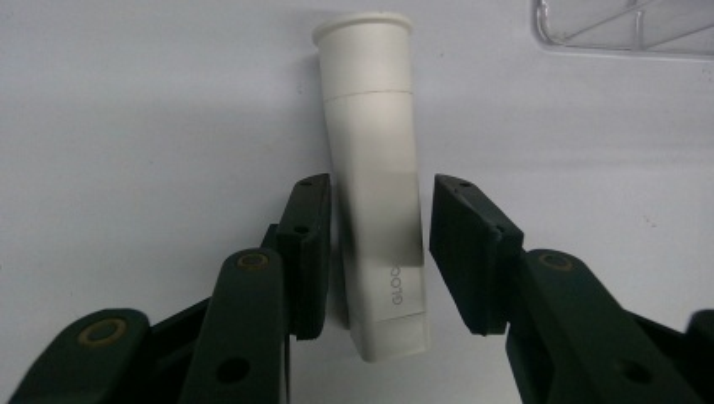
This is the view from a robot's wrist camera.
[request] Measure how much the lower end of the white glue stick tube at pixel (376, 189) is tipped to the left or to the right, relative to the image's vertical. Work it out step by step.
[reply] Ends: lower (390, 360); upper (361, 14)
Result: To the right by 5 degrees.
